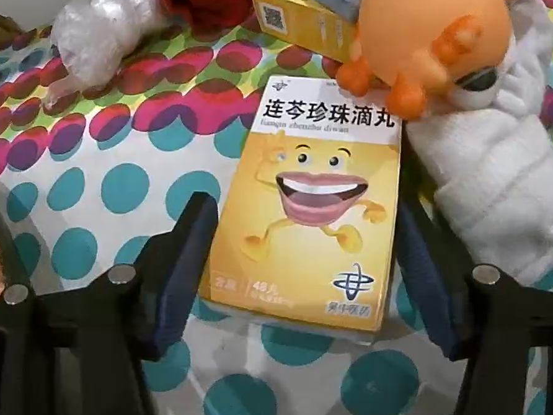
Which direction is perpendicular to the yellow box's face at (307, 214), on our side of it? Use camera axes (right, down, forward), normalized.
[-0.15, -0.38, -0.91]
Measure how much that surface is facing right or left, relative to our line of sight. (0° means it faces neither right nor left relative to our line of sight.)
left by 5 degrees
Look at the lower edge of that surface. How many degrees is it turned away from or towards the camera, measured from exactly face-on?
towards the camera by 22 degrees
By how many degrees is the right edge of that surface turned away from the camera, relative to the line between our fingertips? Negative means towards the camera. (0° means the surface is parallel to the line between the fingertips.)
-6
